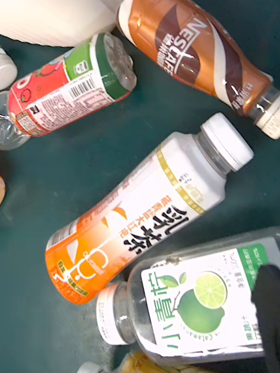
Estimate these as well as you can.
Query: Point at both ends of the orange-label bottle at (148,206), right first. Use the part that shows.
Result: (237,131) and (54,286)
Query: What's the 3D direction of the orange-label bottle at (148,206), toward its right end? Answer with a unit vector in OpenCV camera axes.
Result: (0.74, -0.59, -0.32)
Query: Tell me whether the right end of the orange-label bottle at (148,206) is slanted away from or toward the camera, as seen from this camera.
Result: toward
